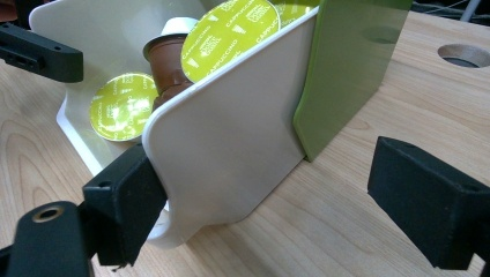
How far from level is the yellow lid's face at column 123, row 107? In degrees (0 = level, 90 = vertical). 21°
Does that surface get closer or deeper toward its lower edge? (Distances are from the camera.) Closer
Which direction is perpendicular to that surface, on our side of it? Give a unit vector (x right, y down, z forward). [0.02, -0.38, -0.92]
